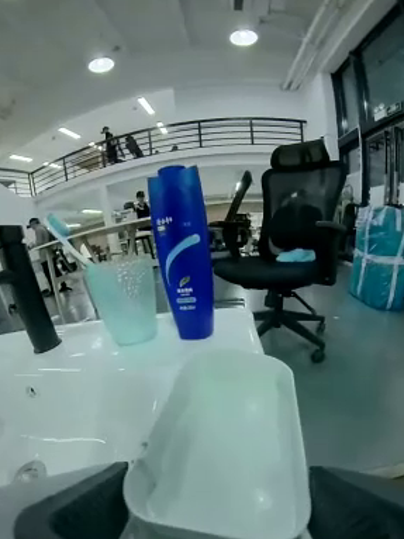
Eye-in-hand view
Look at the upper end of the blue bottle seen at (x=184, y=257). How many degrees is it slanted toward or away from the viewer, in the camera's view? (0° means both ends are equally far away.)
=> Toward the viewer by 4°
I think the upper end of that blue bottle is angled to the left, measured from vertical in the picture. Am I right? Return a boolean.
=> True
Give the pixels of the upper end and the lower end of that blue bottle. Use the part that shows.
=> (x=170, y=166) and (x=198, y=339)
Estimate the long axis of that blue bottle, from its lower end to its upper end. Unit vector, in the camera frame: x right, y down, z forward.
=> x=-0.14, y=-0.98, z=-0.13
